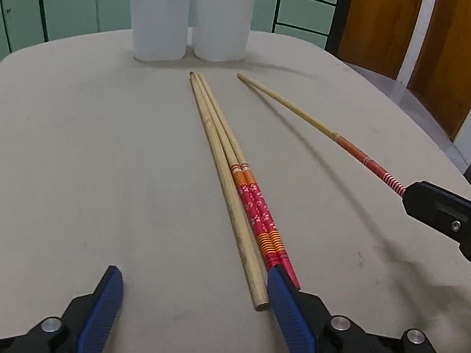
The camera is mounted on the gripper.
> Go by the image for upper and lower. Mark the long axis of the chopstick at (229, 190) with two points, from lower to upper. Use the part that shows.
(263, 309) and (191, 72)
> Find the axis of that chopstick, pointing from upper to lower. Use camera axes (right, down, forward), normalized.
[0.24, 0.69, -0.68]
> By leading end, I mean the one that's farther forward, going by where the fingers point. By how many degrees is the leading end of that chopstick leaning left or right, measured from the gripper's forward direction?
Left by 9°
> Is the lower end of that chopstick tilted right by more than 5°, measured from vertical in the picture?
Yep
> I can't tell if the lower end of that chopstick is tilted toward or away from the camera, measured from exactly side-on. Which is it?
Toward the camera
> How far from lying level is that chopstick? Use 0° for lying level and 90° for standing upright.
1°
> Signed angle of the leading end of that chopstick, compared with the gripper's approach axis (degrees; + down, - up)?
-33
